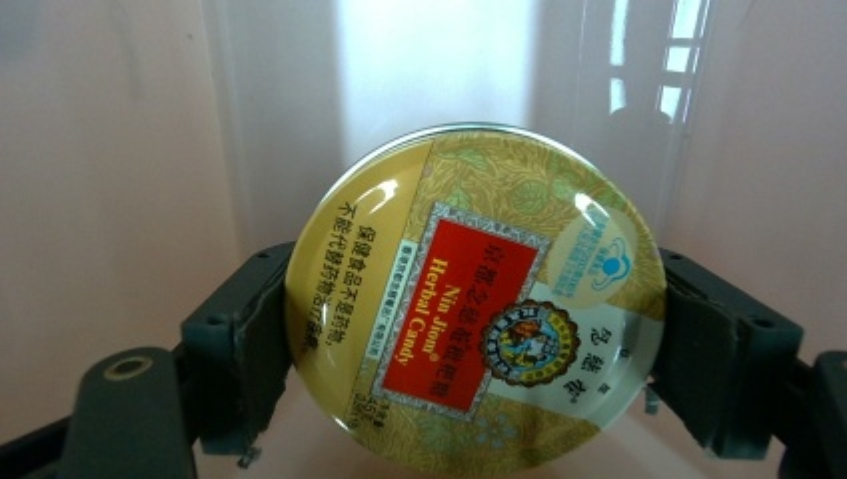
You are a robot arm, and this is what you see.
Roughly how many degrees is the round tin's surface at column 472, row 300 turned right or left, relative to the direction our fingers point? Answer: Left by 2 degrees.
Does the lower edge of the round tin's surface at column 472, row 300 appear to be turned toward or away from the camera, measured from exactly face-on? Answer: Away.
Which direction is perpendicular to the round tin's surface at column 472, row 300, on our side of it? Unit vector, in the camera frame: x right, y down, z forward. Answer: x=-0.03, y=0.27, z=-0.96
